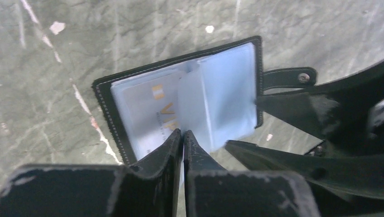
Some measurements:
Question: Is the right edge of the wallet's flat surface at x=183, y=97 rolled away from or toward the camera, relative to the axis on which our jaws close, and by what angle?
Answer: 24° away

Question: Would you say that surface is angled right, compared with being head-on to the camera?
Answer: yes

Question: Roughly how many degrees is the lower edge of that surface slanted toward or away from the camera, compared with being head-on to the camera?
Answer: 14° away

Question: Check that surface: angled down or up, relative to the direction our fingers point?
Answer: up

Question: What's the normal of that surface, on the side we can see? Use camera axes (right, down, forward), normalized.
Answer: [0.40, 0.27, -0.88]

